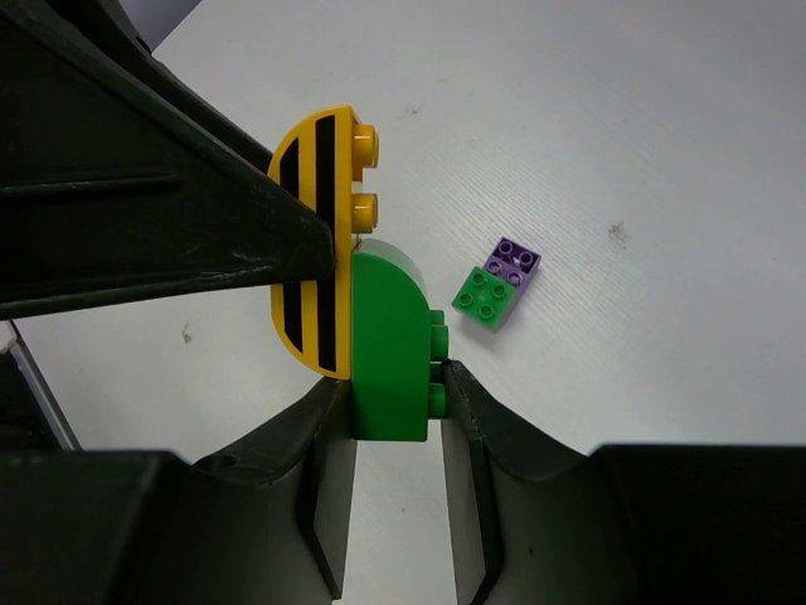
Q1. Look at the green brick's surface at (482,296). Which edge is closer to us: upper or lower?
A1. lower

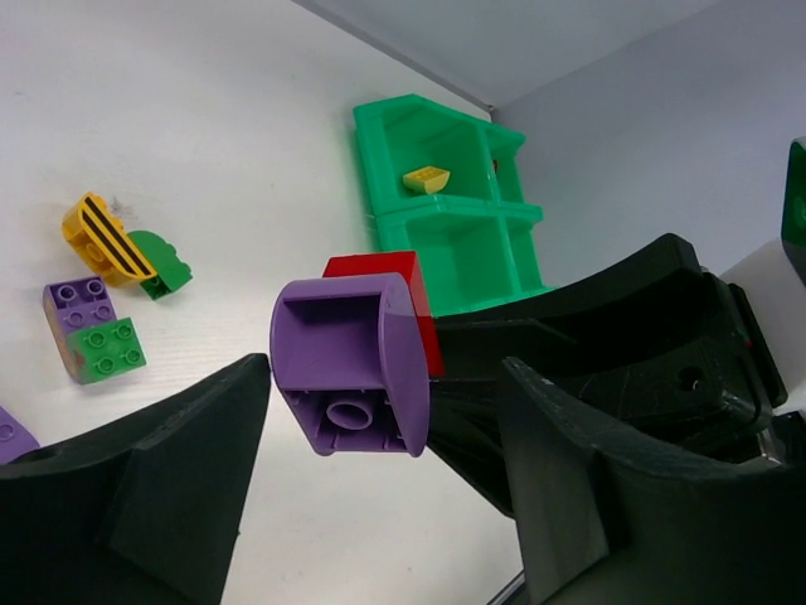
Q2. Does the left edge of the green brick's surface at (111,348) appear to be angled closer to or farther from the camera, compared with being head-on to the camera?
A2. closer

